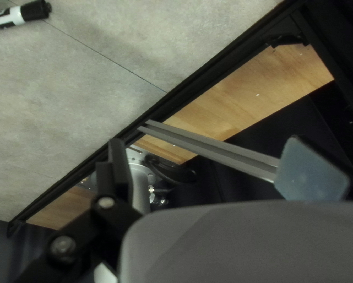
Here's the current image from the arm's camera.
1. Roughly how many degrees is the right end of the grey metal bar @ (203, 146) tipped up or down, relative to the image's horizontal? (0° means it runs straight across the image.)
down by 20 degrees
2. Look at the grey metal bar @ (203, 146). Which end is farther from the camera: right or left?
the left end
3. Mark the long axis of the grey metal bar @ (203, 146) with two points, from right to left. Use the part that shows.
(277, 172) and (140, 123)
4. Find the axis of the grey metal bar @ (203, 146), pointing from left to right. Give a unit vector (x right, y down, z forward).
(0.66, 0.26, -0.70)
